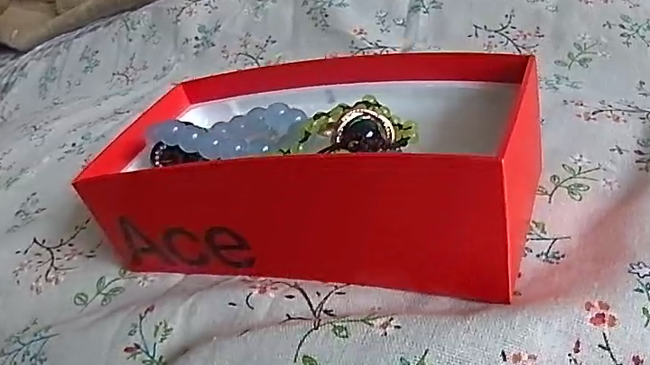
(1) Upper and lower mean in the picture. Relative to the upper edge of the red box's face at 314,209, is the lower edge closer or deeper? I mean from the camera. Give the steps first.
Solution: Normal (right, down, forward): x=-0.37, y=0.57, z=-0.73
Result: deeper
